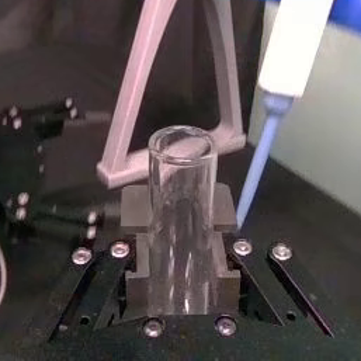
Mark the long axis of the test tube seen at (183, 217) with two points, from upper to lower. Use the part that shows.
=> (180, 127) and (186, 316)
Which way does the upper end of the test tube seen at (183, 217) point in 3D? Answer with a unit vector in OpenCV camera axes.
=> [-0.02, -0.93, -0.36]
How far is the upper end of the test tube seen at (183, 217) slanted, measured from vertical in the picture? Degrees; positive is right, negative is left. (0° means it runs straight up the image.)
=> -2
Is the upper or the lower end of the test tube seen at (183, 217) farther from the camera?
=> lower
